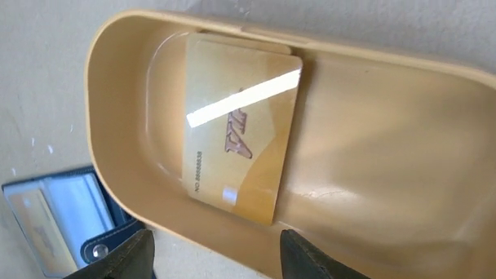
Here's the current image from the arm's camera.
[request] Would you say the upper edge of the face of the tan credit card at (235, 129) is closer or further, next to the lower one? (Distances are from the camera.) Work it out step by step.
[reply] Normal (right, down, forward): [-0.45, 0.24, -0.86]
Result: closer
